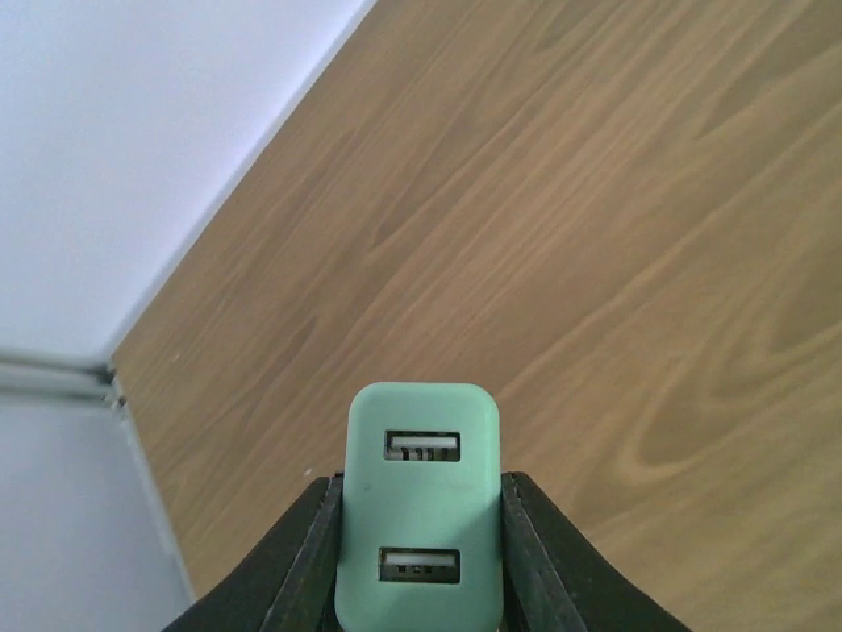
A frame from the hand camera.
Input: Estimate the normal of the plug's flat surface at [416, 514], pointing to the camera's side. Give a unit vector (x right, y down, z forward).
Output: (-0.02, -0.33, -0.95)
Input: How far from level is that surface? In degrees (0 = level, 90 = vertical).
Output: 29°
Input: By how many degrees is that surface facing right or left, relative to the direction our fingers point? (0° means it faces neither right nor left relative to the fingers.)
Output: 1° left
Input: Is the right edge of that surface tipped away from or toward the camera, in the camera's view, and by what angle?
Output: 2° toward
